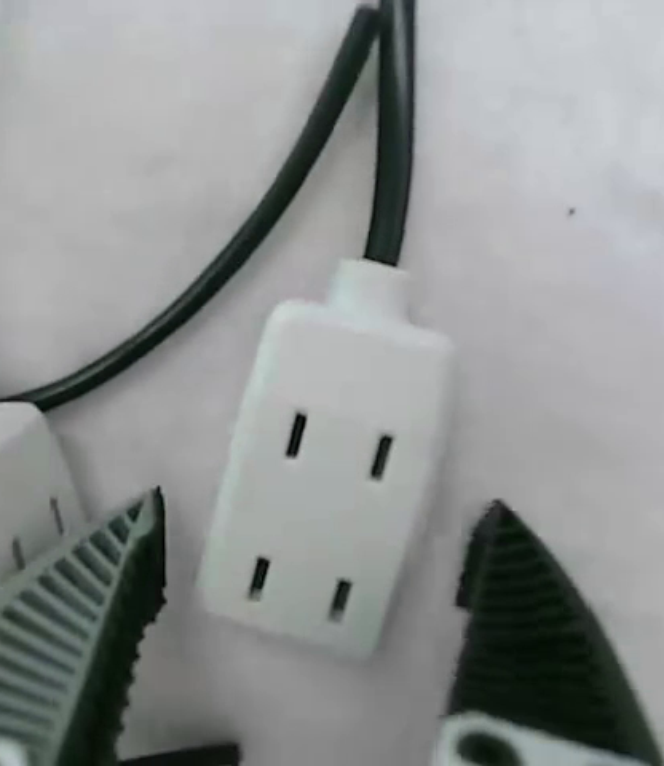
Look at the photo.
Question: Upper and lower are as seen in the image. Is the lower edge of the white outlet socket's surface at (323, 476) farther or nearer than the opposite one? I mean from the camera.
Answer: Farther.

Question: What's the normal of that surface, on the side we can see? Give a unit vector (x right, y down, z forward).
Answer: x=0.00, y=0.21, z=-0.98

